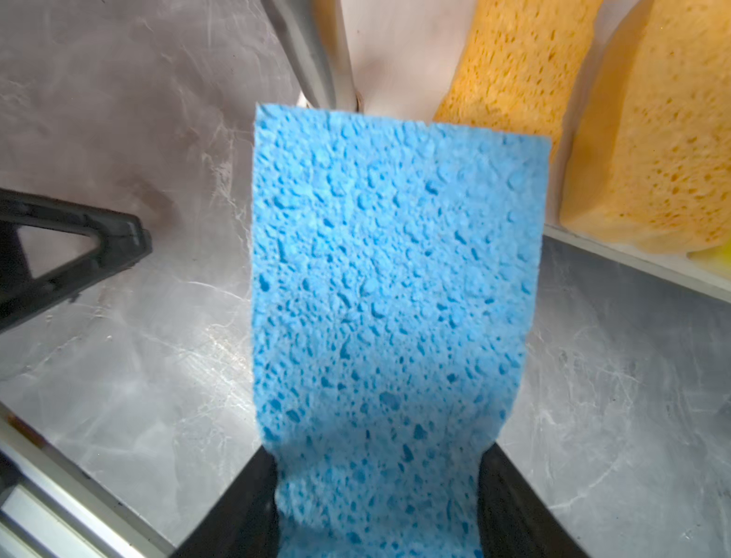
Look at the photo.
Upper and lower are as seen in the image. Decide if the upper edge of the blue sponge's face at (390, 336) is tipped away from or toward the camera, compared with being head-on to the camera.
toward the camera
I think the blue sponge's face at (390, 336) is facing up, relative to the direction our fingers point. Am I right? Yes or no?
yes
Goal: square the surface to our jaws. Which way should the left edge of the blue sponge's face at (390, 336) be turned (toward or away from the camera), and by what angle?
turn it 1° away from the camera
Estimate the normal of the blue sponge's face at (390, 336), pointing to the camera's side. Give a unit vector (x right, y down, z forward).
[-0.03, 0.12, -0.99]
